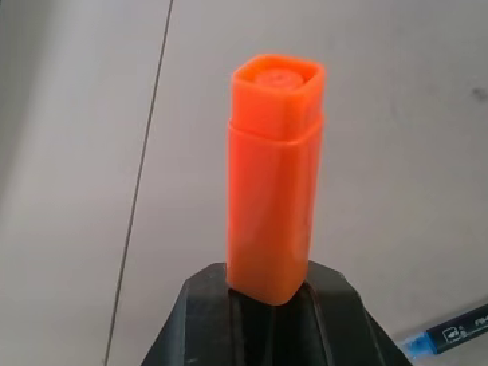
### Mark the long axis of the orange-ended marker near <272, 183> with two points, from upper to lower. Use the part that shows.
<283, 55> and <261, 303>

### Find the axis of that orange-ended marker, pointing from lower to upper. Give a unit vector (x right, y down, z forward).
[0.05, -0.93, -0.37]

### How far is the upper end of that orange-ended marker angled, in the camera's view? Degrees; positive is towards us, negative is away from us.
23

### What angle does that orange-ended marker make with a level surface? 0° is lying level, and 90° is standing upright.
42°.

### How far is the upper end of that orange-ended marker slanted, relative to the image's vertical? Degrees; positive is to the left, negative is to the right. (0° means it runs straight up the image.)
-5

